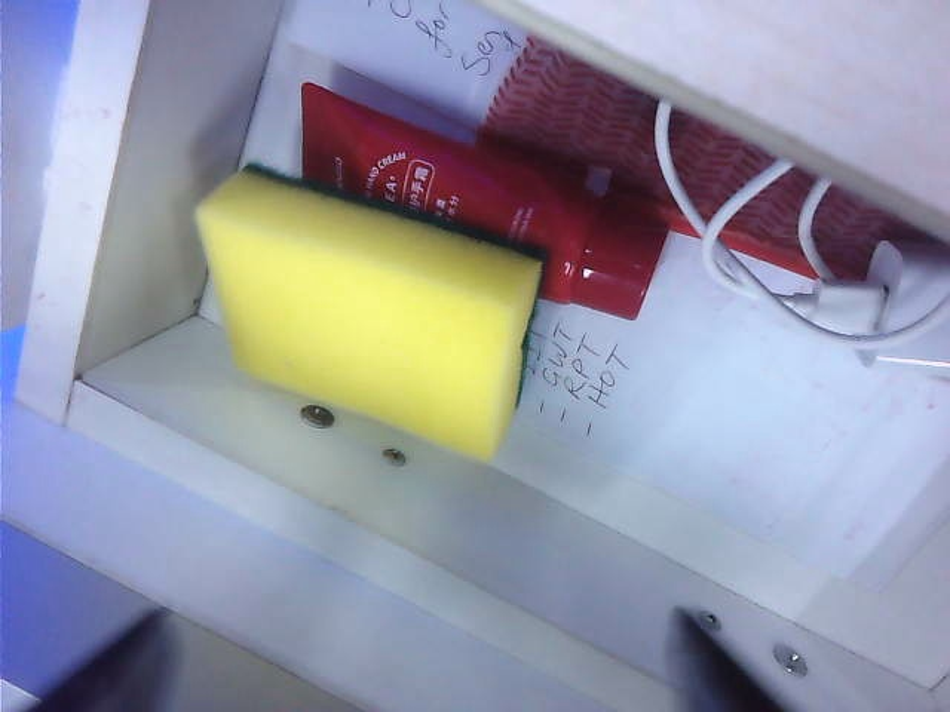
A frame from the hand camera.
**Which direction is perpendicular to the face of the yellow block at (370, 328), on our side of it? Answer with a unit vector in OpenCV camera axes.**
(-0.33, 0.63, -0.71)

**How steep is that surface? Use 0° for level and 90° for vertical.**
21 deg

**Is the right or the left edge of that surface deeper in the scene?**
left

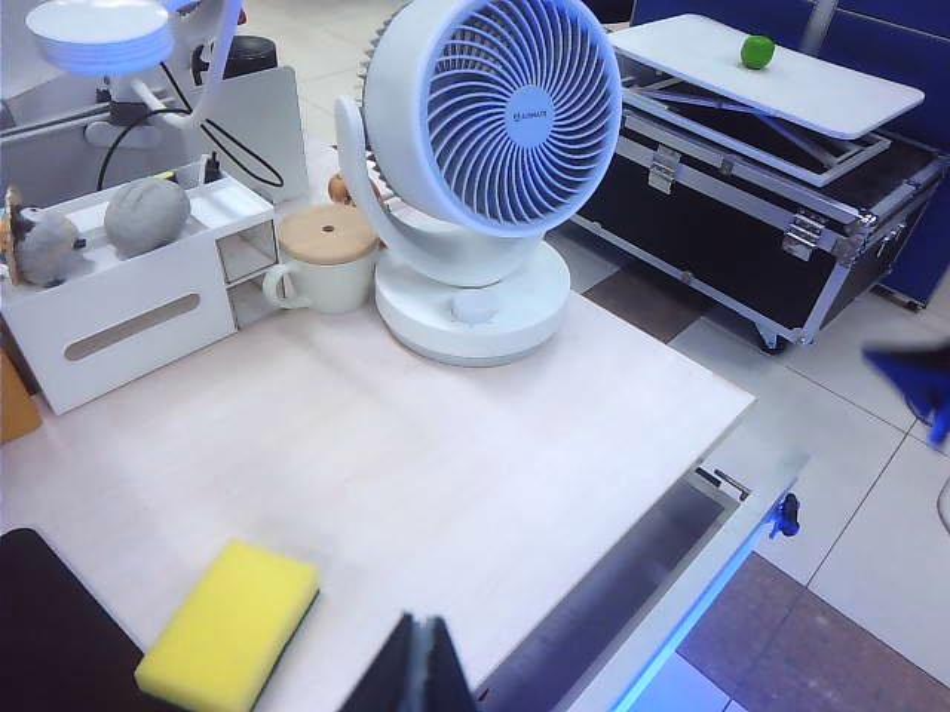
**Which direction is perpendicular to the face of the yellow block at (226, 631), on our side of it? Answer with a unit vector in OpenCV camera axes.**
(0.11, -0.74, -0.67)

